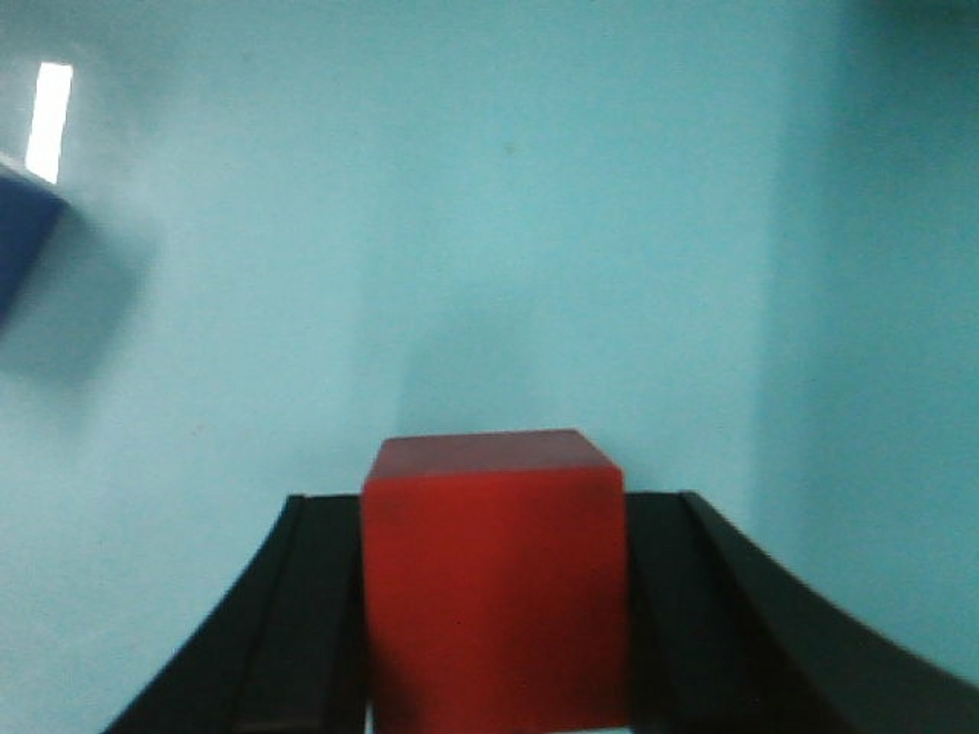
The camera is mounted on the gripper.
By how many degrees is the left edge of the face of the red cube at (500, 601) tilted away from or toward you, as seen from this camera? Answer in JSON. {"direction": "toward", "degrees": 6}
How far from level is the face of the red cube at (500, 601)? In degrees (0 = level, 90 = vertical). 1°
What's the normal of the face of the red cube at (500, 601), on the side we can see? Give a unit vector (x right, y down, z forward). (0.09, 0.06, -0.99)
